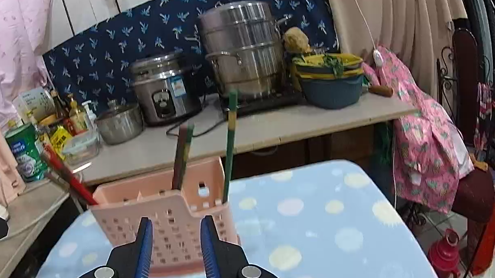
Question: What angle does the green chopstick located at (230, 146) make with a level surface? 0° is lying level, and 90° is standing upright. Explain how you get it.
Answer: Ends: upper (233, 89); lower (225, 203)
Axis, lower to upper (right, down, forward): (0.10, -0.88, -0.47)
Up: (-0.19, -0.90, -0.39)
Result: 72 degrees

